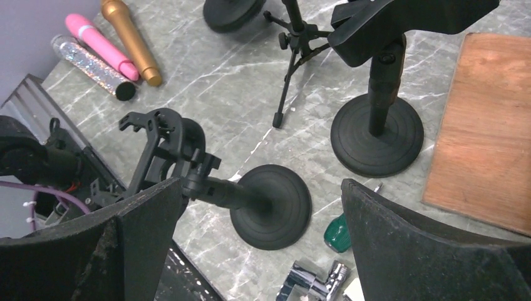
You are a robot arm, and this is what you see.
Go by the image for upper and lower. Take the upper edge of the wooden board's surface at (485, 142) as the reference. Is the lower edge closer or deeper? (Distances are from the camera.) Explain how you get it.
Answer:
Normal (right, down, forward): [-0.32, -0.26, -0.91]
Result: Closer
